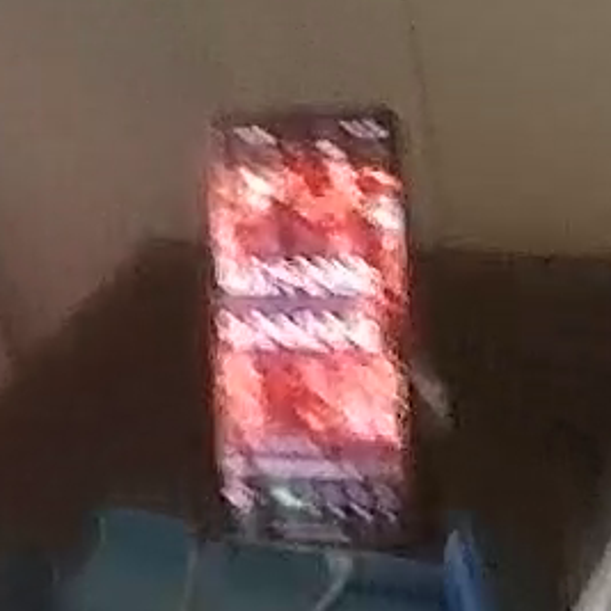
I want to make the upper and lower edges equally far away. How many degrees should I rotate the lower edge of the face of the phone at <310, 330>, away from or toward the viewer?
Turn it toward the viewer by 4 deg.
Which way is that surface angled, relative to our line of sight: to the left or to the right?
Left.
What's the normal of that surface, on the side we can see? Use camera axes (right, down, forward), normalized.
(-0.36, 0.06, -0.93)
